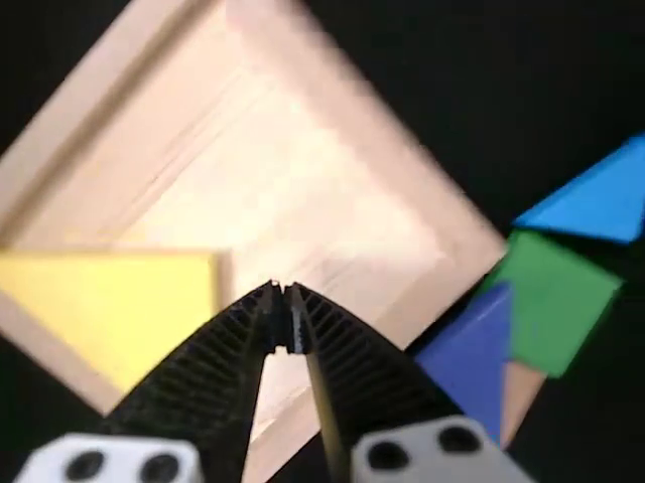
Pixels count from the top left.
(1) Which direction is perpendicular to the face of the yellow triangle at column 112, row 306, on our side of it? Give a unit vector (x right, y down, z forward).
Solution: x=0.03, y=0.20, z=-0.98
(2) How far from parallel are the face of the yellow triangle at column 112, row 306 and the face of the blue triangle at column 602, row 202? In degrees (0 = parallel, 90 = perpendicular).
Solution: 1°
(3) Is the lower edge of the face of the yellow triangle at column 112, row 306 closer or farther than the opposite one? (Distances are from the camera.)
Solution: farther
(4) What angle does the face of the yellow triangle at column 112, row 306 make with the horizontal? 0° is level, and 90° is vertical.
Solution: 1°
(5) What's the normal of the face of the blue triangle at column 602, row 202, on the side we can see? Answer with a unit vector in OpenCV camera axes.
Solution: x=0.02, y=0.19, z=-0.98
